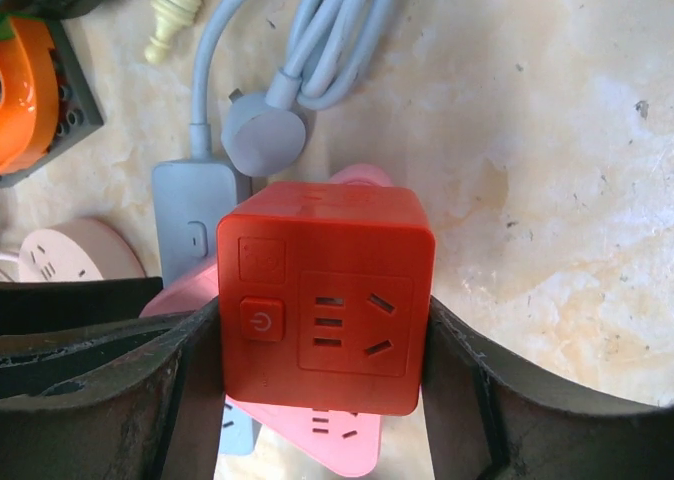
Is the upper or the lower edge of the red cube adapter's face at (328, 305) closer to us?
Upper
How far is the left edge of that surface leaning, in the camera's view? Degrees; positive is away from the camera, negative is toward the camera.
5
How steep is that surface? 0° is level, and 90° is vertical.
22°
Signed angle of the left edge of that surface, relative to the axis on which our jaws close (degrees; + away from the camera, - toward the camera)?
4
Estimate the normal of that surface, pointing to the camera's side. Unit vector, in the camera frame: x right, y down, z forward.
(-0.06, 0.23, -0.97)
